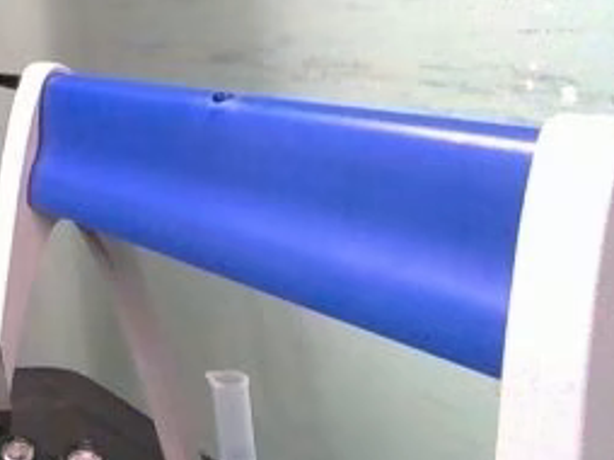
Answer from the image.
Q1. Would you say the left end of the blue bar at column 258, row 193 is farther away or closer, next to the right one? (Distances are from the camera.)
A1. farther away

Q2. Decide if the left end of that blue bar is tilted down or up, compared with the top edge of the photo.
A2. up

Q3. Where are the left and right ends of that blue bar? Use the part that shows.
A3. column 34, row 132 and column 525, row 265

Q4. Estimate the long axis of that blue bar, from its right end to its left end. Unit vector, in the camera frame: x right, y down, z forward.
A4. [-0.70, -0.20, 0.69]

